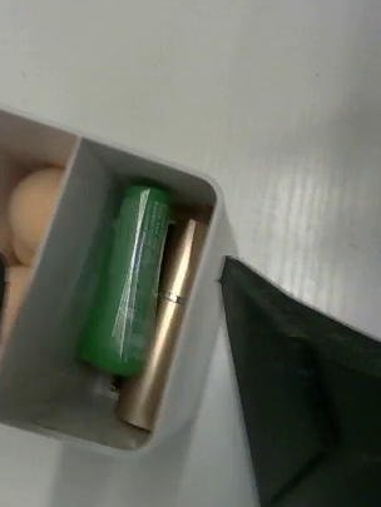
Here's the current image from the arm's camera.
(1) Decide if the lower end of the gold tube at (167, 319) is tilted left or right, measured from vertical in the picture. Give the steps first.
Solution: Ends: lower (138, 427); upper (193, 219)
Result: Left
